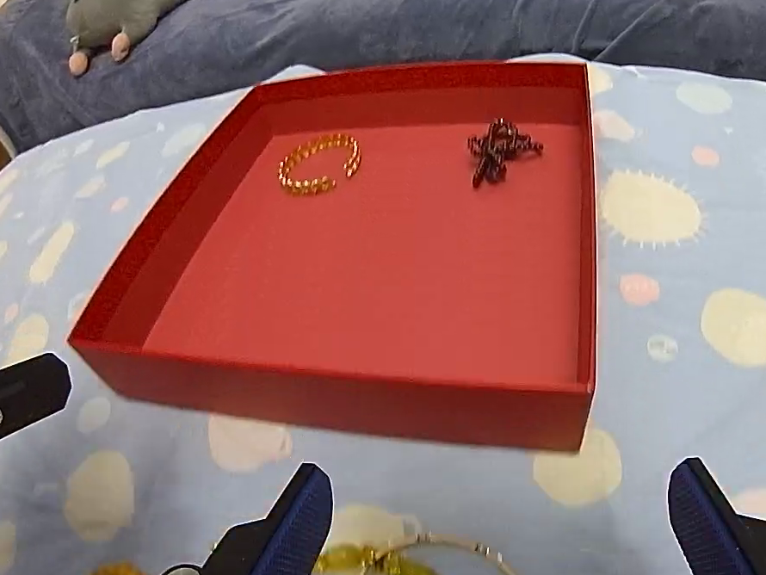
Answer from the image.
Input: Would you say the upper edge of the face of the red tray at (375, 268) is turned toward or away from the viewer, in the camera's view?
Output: Away from the viewer.
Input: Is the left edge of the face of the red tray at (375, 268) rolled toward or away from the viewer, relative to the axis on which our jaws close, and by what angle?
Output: Away from the viewer by 4 degrees.
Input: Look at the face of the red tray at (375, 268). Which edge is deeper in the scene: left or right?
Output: The left edge.
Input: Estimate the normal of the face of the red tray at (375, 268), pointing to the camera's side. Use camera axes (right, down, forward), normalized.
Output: (-0.23, -0.66, -0.72)
